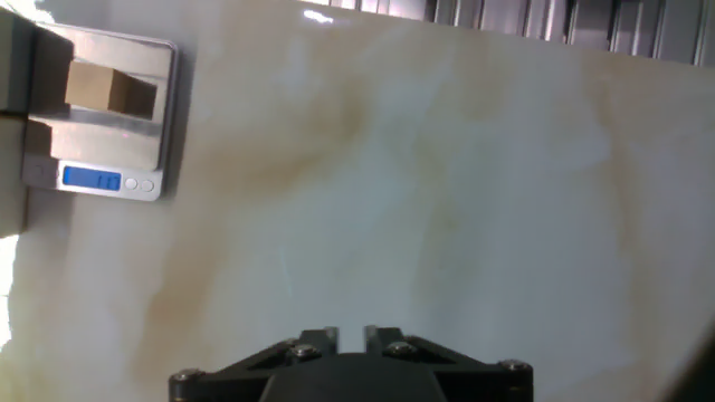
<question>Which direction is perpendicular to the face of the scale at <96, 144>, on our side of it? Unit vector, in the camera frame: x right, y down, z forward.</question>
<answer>(0.07, 0.07, -1.00)</answer>
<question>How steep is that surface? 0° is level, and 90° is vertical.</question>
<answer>1°</answer>
